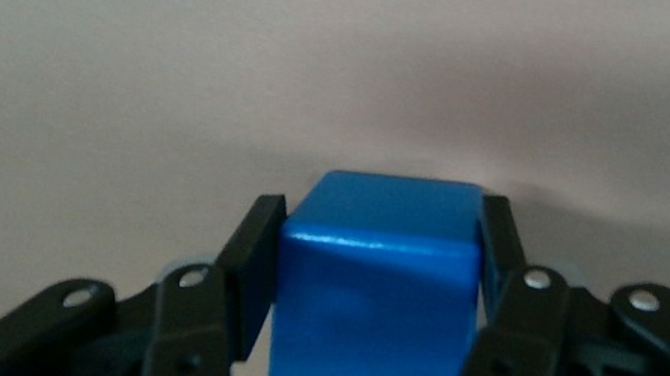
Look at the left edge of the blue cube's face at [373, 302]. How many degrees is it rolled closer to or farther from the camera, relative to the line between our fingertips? farther from the camera by 6 deg
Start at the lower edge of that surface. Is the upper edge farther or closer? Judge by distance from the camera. closer
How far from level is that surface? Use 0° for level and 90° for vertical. 0 deg
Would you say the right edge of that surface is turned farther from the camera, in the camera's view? no
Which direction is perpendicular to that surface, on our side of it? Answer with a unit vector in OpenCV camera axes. [-0.24, 0.33, -0.91]
